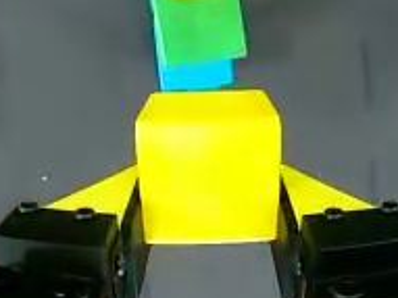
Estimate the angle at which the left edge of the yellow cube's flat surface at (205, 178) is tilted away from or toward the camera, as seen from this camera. 0°
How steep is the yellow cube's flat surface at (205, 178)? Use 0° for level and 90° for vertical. 5°
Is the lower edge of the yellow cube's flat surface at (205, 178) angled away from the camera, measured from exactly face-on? yes
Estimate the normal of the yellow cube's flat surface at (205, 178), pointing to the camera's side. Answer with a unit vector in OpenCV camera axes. (-0.01, 0.33, -0.94)
